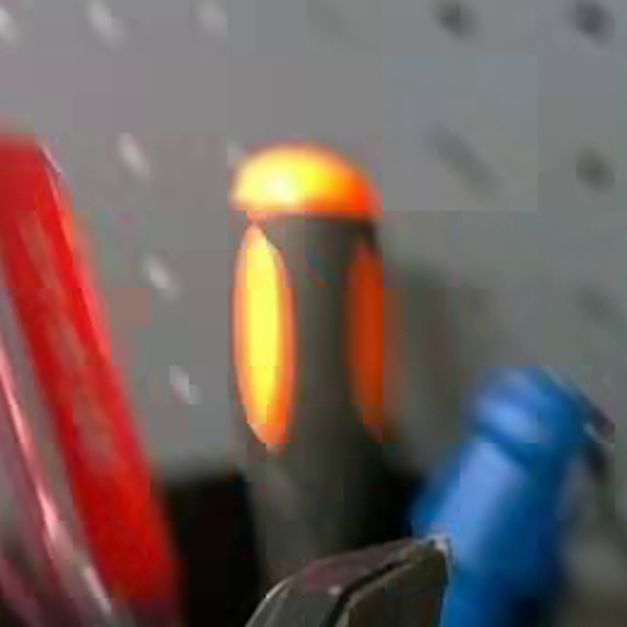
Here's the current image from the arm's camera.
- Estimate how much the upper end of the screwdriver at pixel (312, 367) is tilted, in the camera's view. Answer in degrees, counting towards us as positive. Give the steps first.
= Ends: upper (312, 146); lower (314, 579)
Axis, lower to upper (right, down, forward): (0.03, -1.00, 0.07)
Result: -1
